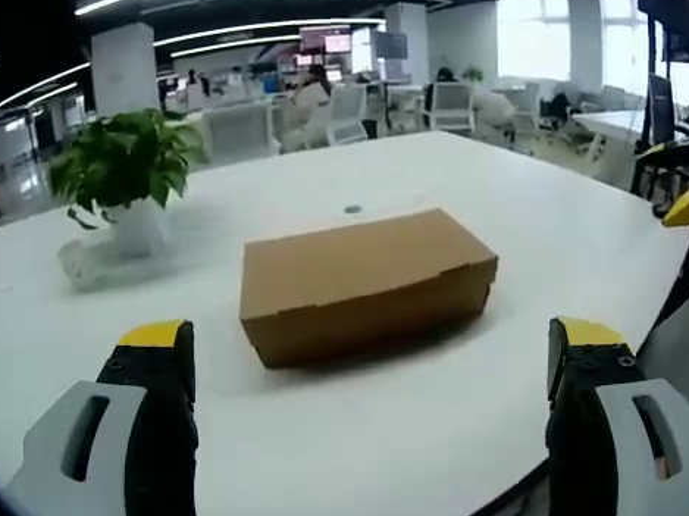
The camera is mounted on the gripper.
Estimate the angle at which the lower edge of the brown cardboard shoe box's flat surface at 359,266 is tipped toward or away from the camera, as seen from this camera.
54° toward.

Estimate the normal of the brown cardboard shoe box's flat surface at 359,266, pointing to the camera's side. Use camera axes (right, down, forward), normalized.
[-0.11, -0.82, -0.56]

